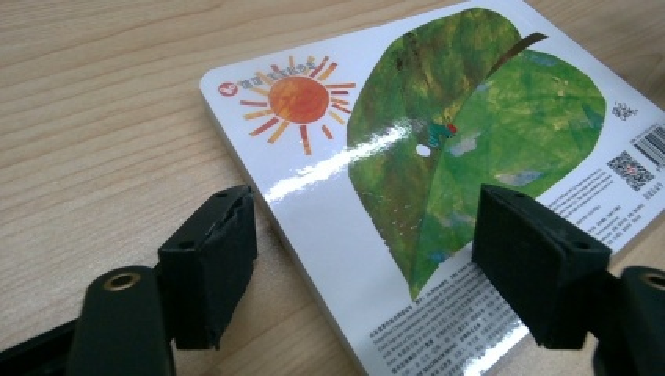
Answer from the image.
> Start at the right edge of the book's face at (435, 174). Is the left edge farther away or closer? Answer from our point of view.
Closer
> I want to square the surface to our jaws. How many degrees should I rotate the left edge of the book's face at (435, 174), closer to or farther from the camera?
Turn it farther from the camera by 9 degrees
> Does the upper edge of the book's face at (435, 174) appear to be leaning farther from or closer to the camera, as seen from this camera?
Farther
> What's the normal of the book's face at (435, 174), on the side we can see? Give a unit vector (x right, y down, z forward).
(0.15, -0.47, -0.87)
